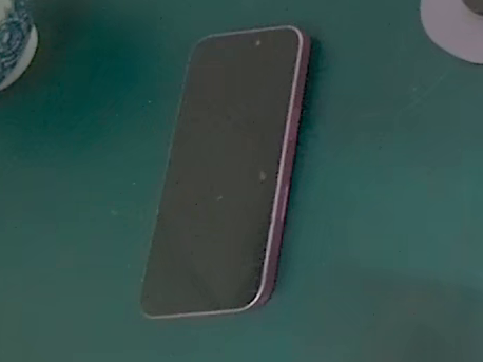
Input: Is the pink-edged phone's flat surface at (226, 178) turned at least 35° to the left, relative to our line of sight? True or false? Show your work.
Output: Normal (right, down, forward): x=-0.70, y=-0.21, z=-0.69
Result: True
